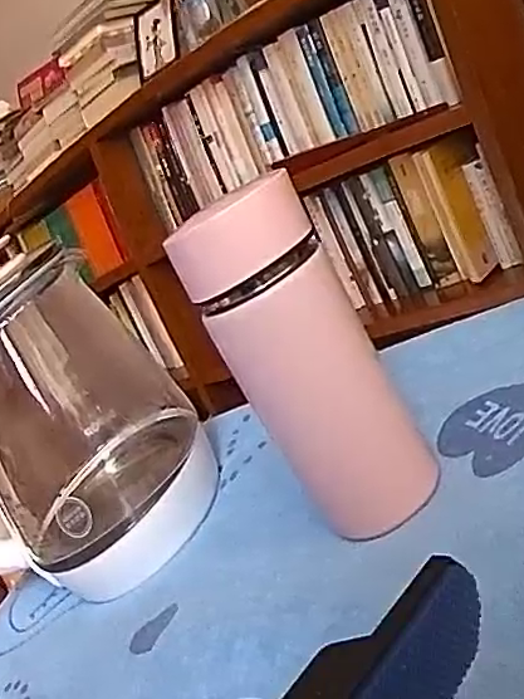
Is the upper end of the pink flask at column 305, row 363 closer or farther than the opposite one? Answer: closer
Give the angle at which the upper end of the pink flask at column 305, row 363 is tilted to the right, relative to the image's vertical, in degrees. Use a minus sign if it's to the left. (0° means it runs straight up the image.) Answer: -29
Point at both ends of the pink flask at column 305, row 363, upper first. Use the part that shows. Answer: column 222, row 198 and column 403, row 521
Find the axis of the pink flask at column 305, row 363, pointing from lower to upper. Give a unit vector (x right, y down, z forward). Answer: (-0.50, -0.83, -0.25)
